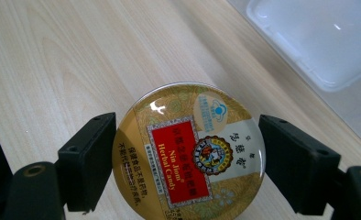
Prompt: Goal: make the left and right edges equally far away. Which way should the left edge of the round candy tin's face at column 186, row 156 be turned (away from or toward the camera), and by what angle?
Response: turn it away from the camera by 4°

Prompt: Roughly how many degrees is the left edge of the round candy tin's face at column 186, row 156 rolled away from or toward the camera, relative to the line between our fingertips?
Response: away from the camera by 2°

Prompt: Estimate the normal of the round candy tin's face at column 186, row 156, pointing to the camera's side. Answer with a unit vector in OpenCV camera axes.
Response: (0.05, -0.04, -1.00)

